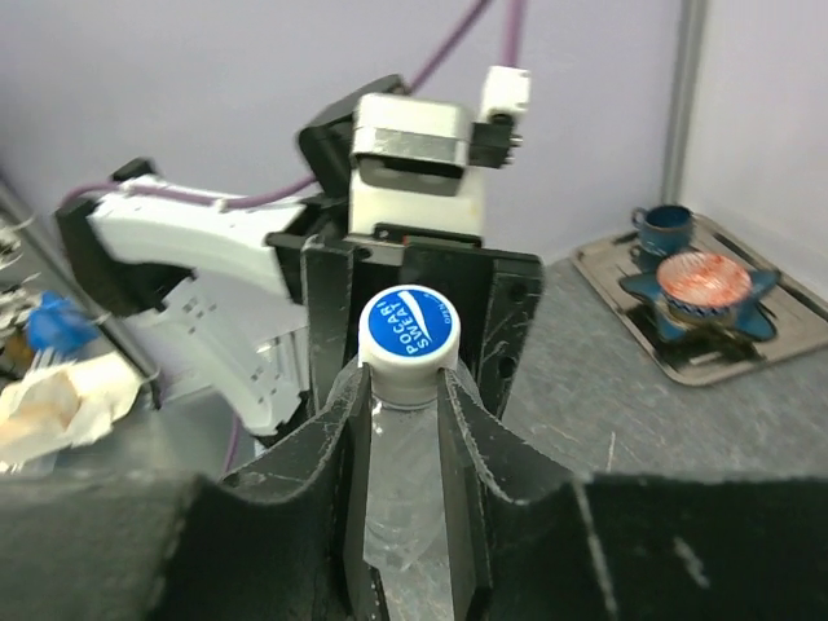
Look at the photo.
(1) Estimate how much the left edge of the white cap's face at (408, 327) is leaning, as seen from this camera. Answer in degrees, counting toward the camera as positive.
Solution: 0
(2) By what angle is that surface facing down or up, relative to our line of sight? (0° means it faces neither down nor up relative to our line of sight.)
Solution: 27° up
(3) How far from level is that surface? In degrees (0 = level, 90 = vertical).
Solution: 23°
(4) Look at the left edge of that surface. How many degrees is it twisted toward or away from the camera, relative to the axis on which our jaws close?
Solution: 1° toward
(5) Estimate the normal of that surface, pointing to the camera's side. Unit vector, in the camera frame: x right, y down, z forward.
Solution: (0.01, -0.49, -0.87)
